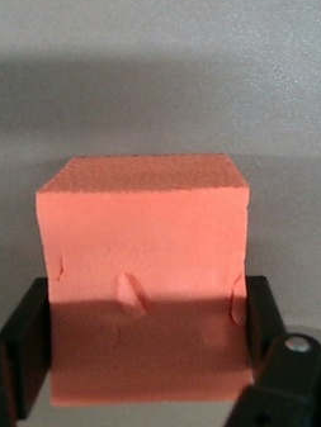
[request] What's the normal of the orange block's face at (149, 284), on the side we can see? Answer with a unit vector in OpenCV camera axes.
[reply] x=-0.02, y=0.32, z=-0.95
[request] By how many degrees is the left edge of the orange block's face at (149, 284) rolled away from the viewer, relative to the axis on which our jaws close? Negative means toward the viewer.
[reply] -1
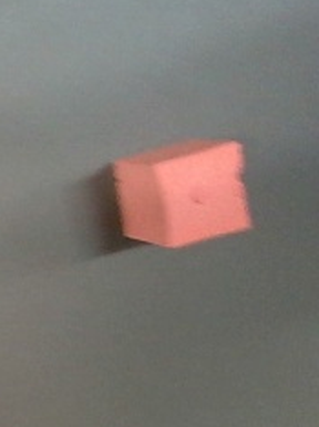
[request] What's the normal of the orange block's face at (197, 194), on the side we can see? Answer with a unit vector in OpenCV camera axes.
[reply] x=0.45, y=0.11, z=-0.88
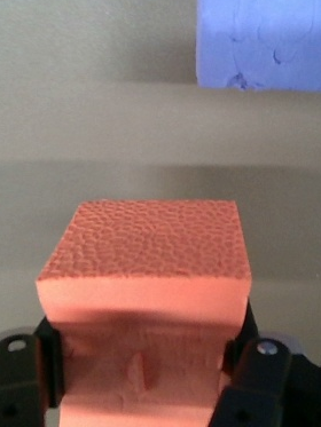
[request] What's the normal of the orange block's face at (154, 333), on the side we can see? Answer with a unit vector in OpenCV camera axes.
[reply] x=-0.06, y=0.44, z=-0.90
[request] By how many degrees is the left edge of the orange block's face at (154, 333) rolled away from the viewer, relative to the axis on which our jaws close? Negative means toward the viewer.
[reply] 1
